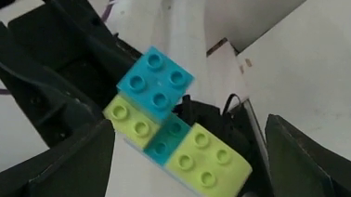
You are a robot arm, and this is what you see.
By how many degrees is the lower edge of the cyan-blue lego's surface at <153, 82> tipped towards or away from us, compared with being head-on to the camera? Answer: 12° towards
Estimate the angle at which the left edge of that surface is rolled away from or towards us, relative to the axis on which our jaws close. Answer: 11° towards
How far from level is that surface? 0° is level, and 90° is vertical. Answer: 60°
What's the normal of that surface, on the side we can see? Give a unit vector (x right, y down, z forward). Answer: x=0.10, y=-0.17, z=-0.98
